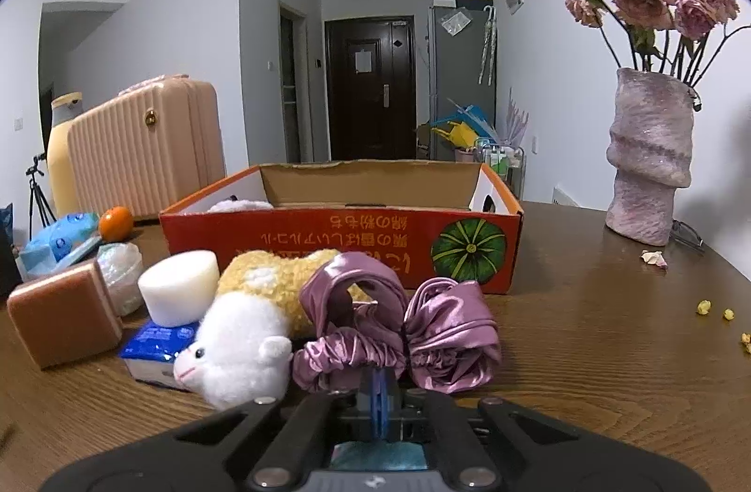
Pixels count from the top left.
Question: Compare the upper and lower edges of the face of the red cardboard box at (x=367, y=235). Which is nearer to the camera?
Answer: Upper.

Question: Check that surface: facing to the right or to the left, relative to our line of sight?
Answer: Left.

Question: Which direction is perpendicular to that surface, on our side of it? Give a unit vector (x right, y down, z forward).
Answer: [-0.15, 0.44, -0.89]

